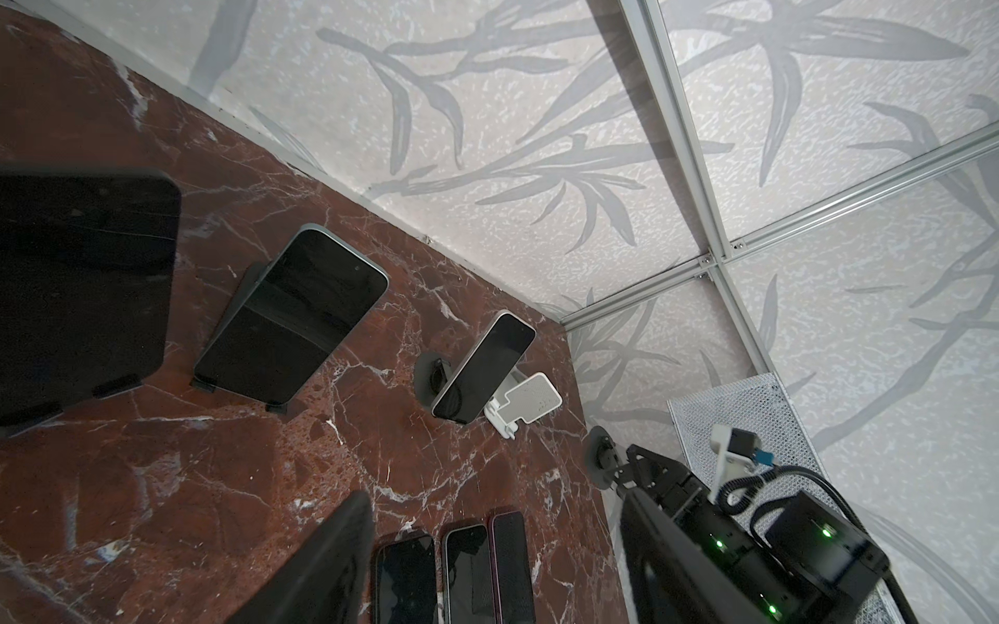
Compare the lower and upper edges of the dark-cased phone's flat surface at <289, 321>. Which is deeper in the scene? Lower
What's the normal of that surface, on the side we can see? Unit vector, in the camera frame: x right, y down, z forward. [0.34, 0.56, -0.76]
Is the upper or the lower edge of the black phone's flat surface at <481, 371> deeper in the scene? Lower
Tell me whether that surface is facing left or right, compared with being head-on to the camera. Right
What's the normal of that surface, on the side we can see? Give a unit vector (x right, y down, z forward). [0.48, 0.48, -0.73]
